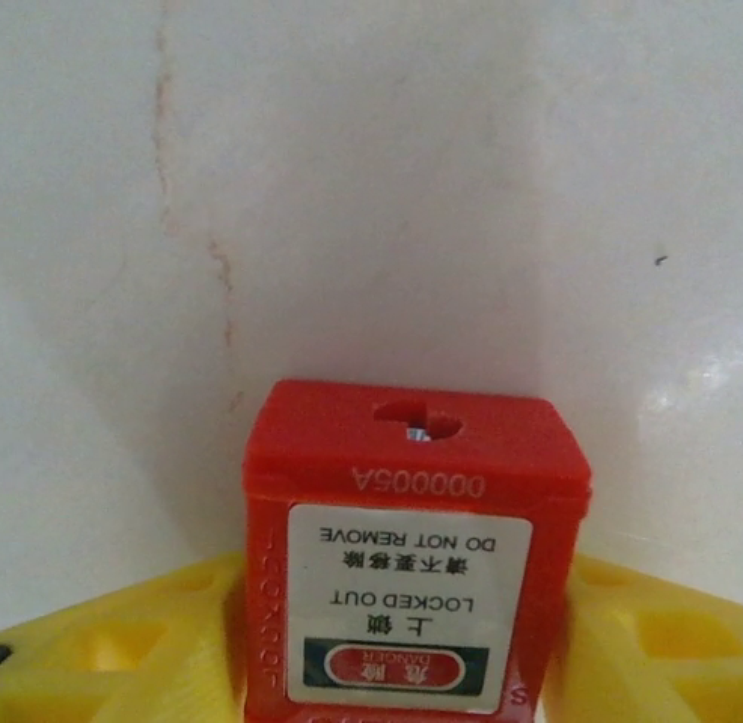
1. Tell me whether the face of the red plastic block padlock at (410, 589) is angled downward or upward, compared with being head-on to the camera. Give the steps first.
Normal (right, down, forward): [-0.02, 0.33, -0.94]
Result: Downward
